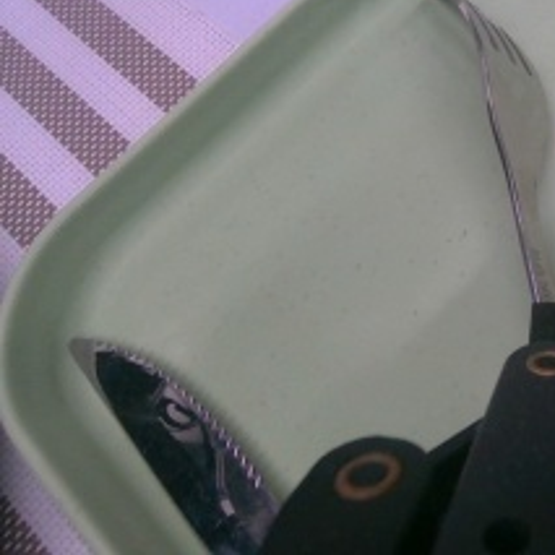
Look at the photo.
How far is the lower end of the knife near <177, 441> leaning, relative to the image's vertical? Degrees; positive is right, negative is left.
39

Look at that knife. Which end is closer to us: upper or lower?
lower

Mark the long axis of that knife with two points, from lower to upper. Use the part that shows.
<261, 546> and <89, 331>

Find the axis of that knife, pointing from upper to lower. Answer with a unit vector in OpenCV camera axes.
x=0.56, y=0.64, z=-0.52

